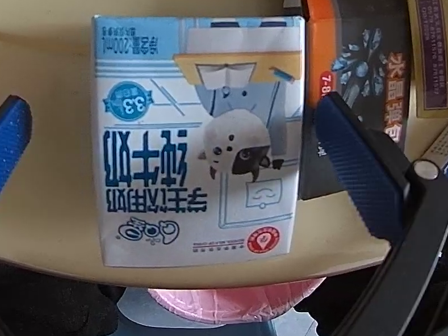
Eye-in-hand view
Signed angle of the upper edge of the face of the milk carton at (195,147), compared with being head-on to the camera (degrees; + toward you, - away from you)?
18
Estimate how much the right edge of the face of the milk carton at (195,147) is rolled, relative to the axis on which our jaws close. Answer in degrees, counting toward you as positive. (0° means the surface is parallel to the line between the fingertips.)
-3
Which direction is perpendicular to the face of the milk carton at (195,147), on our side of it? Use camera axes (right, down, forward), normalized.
[0.21, 0.37, -0.91]
